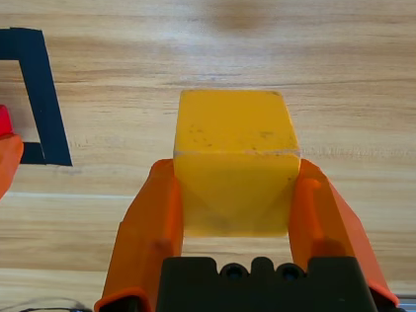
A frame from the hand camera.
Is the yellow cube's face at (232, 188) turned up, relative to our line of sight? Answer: No
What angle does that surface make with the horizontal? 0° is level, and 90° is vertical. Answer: 3°
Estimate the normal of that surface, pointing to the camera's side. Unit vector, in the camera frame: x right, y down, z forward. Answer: (-0.01, 0.58, -0.81)
